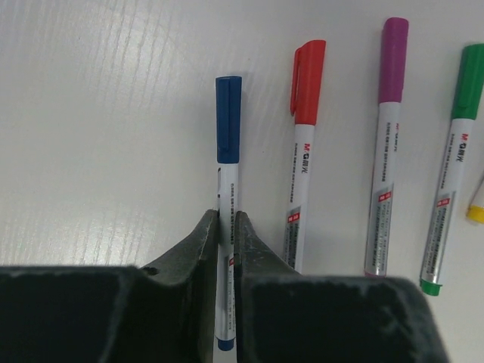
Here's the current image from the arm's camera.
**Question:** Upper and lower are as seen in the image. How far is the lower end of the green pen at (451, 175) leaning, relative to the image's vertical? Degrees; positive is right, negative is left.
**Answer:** -12

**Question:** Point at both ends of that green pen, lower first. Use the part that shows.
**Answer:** (426, 294) and (478, 43)

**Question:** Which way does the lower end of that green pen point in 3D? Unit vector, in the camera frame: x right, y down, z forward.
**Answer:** x=-0.13, y=0.99, z=0.09

